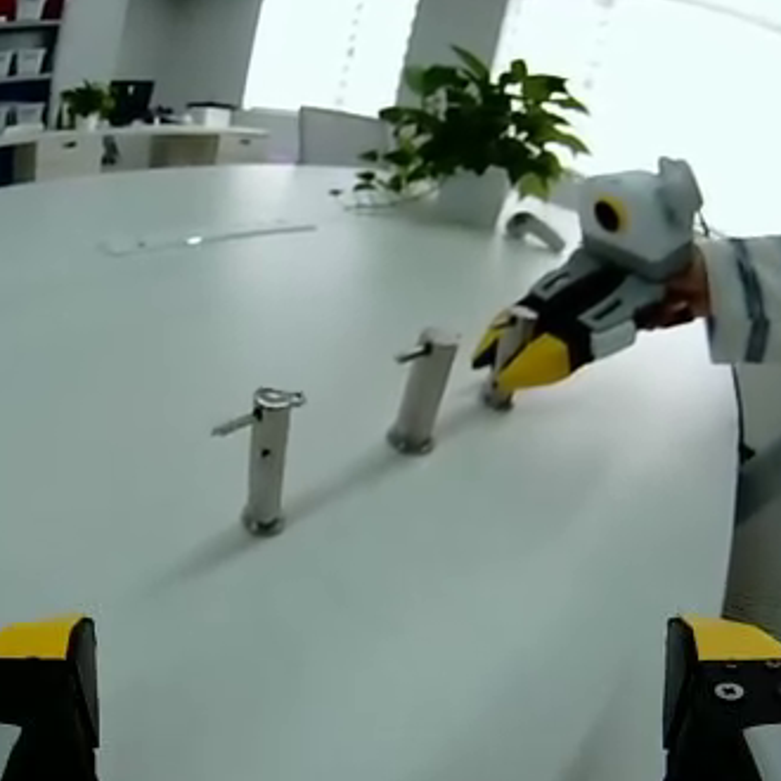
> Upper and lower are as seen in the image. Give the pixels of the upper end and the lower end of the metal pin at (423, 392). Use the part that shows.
(439, 330) and (407, 454)
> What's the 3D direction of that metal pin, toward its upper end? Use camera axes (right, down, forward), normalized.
(0.18, -0.83, -0.52)
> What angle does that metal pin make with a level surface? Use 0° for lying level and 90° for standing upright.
88°
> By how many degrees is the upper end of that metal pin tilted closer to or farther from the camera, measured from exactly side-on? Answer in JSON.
{"direction": "closer", "degrees": 31}
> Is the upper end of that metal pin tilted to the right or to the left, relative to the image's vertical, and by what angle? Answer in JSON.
{"direction": "right", "degrees": 15}
